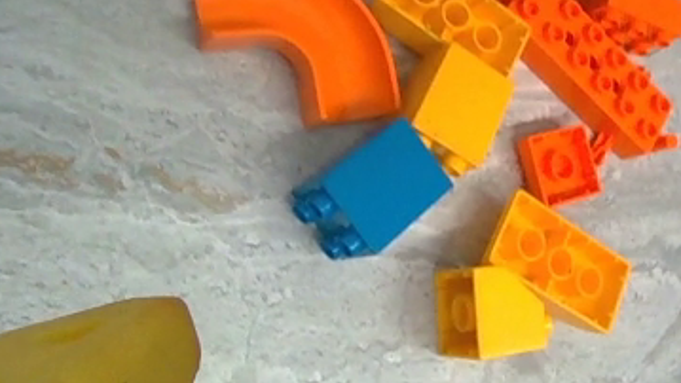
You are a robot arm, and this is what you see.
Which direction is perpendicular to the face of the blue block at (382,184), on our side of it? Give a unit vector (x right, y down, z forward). [0.33, -0.10, -0.94]
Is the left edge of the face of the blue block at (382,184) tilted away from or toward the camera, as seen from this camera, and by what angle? Toward by 22 deg.
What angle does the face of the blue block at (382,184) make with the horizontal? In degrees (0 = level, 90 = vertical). 1 deg.
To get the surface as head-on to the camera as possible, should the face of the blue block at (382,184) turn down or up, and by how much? Turn it down by 7 deg.
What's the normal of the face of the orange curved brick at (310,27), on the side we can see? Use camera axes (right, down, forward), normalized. [0.24, 0.02, -0.97]
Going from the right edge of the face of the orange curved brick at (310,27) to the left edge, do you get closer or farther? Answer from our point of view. Closer.
